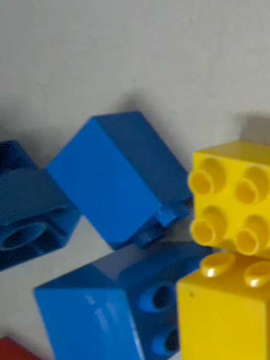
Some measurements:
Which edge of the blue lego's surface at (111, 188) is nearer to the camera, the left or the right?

Right

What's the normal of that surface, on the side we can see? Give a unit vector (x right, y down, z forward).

[-0.77, 0.26, -0.58]

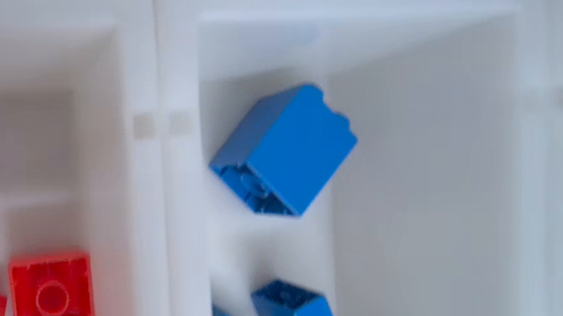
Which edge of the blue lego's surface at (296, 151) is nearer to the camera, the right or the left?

Left

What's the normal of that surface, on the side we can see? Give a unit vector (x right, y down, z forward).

[0.55, -0.09, -0.83]

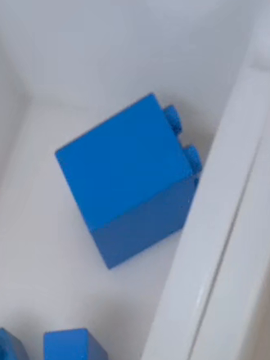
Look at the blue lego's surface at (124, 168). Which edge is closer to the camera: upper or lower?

Lower

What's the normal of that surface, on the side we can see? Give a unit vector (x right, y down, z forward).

[-0.18, -0.43, -0.88]

